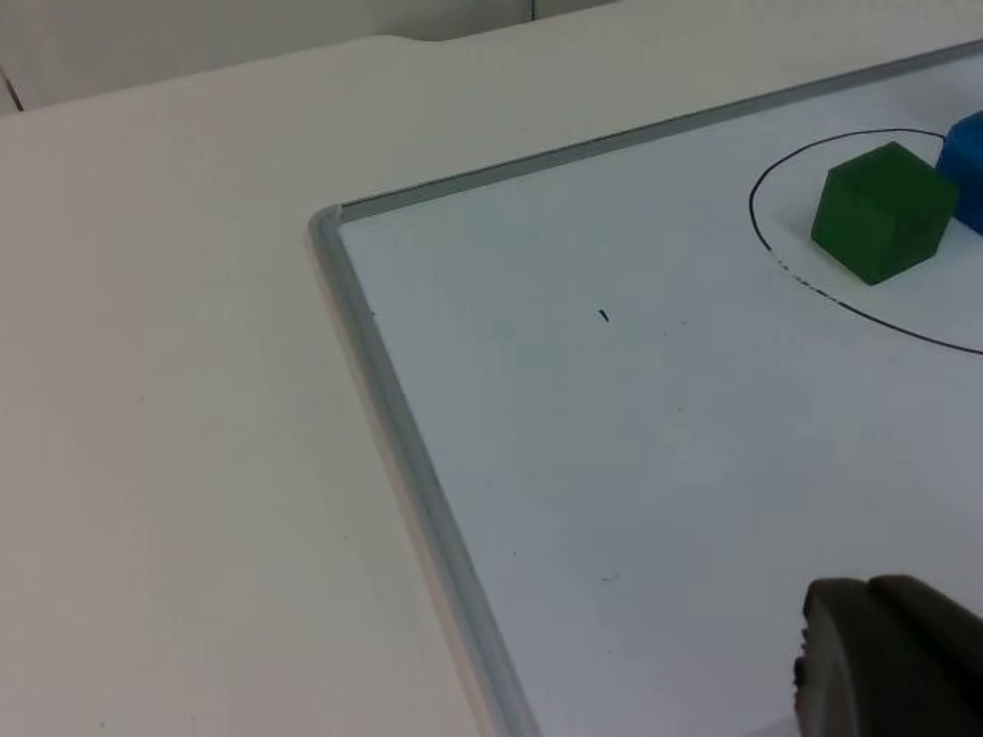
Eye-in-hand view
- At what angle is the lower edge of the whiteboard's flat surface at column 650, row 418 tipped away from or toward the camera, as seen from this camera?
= Toward by 39°.
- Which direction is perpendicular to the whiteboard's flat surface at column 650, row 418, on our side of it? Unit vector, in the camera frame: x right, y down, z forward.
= x=-0.04, y=-0.66, z=-0.75
